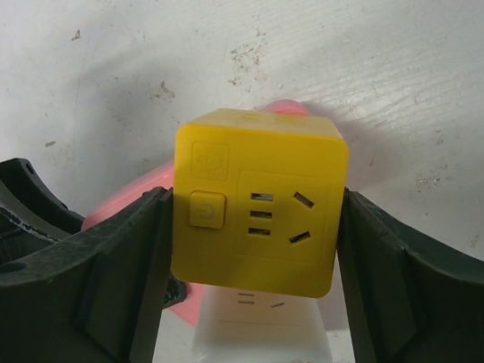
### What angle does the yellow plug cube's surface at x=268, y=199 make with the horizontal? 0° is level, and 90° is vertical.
17 degrees

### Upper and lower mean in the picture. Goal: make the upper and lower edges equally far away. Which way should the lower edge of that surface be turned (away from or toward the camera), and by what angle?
turn it 14 degrees toward the camera

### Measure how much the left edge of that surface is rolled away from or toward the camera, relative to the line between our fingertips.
8 degrees away from the camera

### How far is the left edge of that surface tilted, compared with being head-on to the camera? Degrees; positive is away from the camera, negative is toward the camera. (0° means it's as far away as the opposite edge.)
7

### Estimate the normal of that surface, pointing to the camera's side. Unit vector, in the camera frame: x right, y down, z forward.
x=-0.19, y=0.20, z=-0.96

